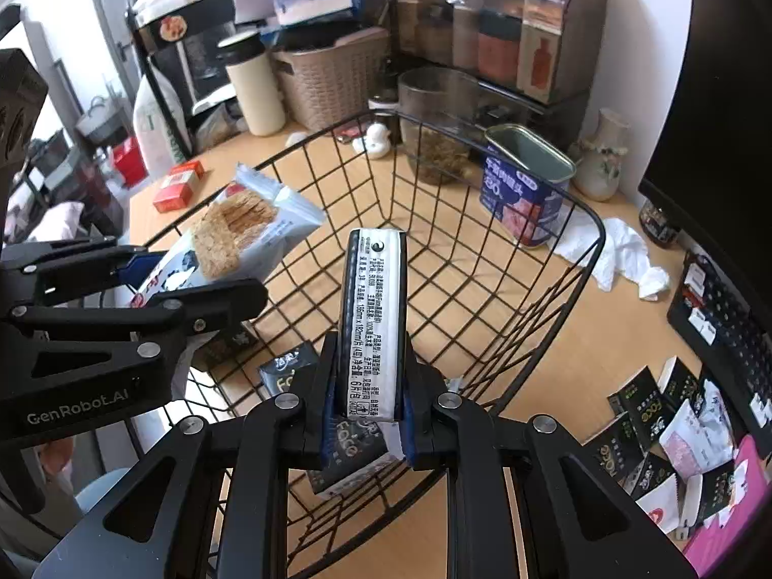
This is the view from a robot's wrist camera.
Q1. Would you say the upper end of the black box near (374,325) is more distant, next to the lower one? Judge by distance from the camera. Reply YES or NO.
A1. YES

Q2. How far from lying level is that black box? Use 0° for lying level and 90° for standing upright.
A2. 16°.

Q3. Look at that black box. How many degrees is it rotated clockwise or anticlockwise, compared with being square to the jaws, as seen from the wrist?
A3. Clockwise by 4°.

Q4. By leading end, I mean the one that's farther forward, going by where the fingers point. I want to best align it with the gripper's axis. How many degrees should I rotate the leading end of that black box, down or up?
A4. Turn it down by 54°.

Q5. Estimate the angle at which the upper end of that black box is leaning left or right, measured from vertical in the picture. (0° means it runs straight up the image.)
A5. Right by 3°.

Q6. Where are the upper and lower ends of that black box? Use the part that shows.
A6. (378,227) and (369,421)

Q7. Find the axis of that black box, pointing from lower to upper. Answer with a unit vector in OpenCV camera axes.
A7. x=0.03, y=-0.96, z=0.28

